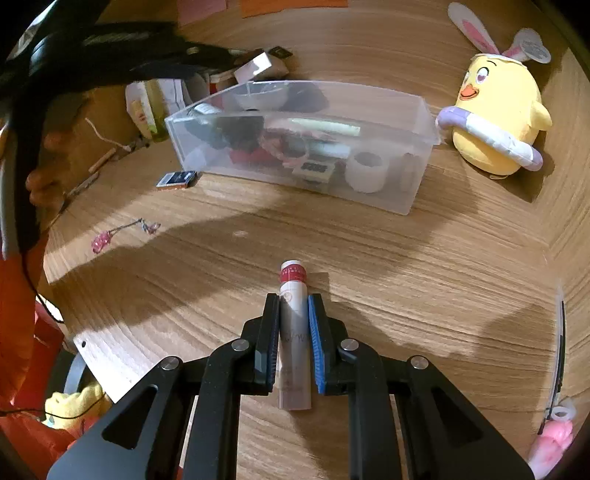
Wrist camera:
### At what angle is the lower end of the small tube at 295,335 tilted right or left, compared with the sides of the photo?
0°

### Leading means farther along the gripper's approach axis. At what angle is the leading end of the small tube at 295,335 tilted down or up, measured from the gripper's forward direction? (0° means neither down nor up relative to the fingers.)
up by 45°

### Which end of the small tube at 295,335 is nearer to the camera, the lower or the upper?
lower

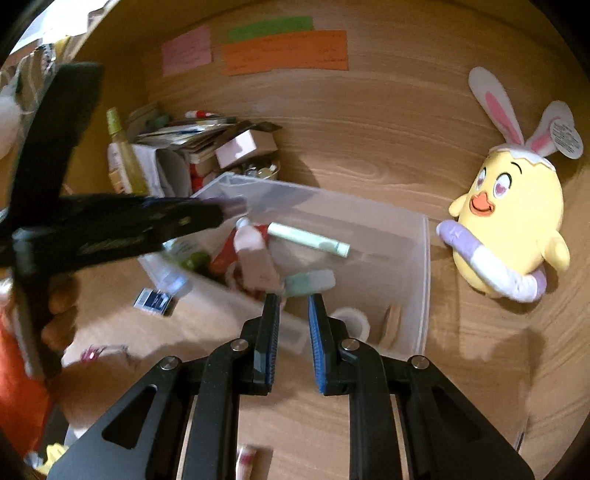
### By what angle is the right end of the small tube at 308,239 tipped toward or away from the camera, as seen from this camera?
toward by 17°

